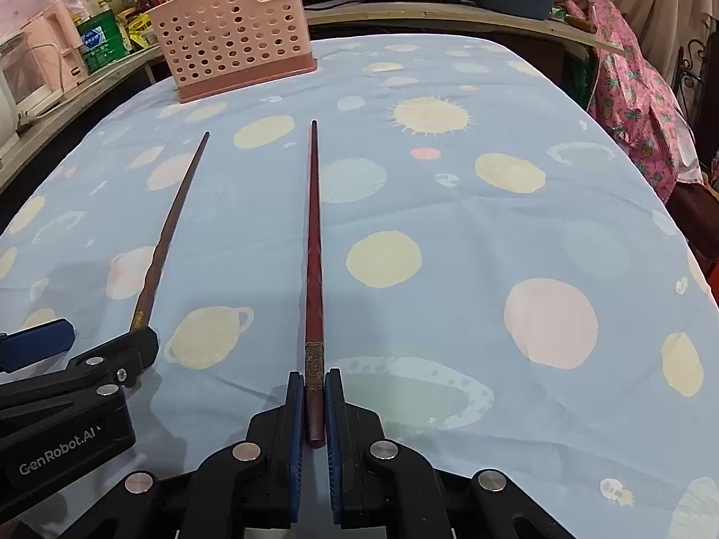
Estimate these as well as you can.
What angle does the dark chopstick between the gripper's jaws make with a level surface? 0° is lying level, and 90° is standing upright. 1°
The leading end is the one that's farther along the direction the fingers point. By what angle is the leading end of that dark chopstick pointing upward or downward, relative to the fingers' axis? upward by 37°
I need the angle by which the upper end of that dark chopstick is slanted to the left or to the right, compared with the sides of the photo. 0°
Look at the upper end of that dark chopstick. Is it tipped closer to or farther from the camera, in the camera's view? farther from the camera
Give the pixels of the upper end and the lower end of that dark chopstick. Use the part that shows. 314,120 and 314,447
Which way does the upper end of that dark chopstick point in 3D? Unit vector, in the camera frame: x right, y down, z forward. x=-0.08, y=-0.74, z=0.67
